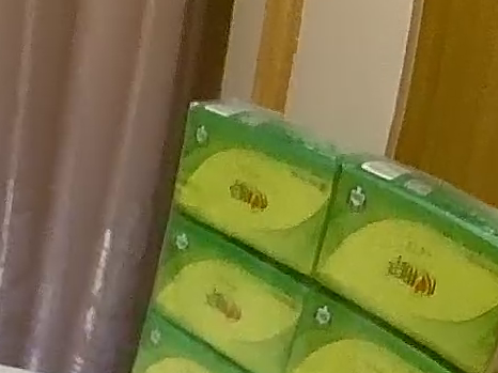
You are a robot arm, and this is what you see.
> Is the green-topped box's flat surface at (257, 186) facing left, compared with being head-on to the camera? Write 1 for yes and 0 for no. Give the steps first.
Normal (right, down, forward): x=-0.59, y=0.00, z=-0.81
Result: 1
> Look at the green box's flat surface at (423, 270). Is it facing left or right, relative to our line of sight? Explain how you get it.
Normal (right, down, forward): x=-0.59, y=-0.01, z=-0.81
Result: left
